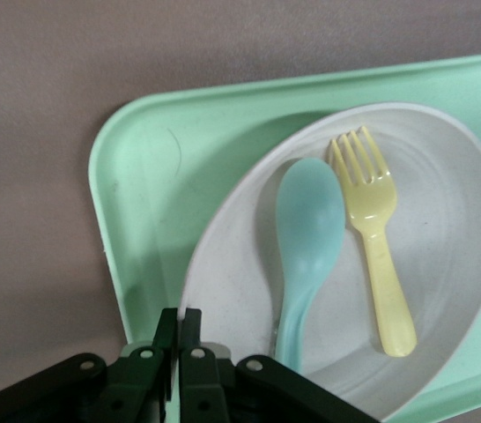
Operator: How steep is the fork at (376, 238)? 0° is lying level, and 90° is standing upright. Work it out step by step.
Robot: Ends: lower (399, 356); upper (355, 129)
Axis, upper to lower (right, down, forward): x=0.32, y=0.85, z=0.42
Up: x=0.34, y=0.30, z=-0.89
Result: 1 degree
